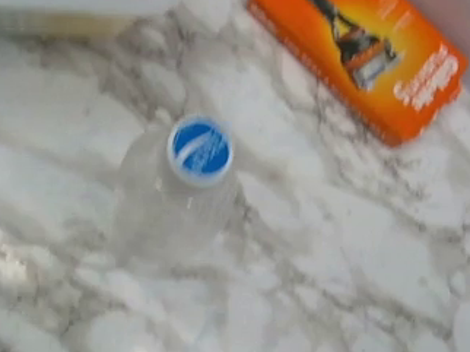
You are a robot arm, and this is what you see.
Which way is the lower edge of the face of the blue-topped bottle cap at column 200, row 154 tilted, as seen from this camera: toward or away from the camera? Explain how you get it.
Normal (right, down, forward): (0.29, -0.30, -0.91)
Result: toward

